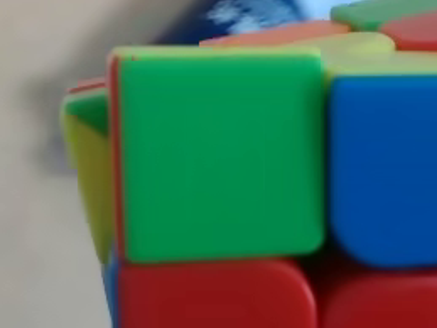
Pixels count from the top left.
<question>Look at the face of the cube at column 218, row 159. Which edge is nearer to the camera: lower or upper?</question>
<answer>Upper</answer>
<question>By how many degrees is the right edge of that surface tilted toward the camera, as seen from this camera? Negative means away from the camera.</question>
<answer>-4</answer>
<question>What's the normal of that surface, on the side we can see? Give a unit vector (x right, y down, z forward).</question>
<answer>x=0.06, y=0.19, z=-0.98</answer>
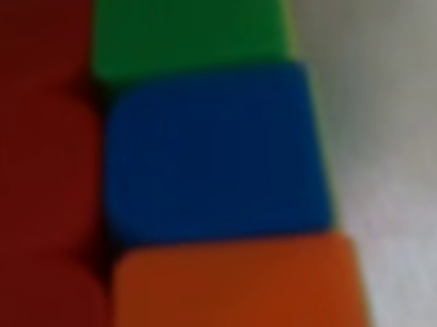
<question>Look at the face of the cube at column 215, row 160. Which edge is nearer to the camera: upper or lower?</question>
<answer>Lower</answer>
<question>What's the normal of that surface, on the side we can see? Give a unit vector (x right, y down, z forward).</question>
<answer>x=-0.07, y=-0.66, z=-0.75</answer>
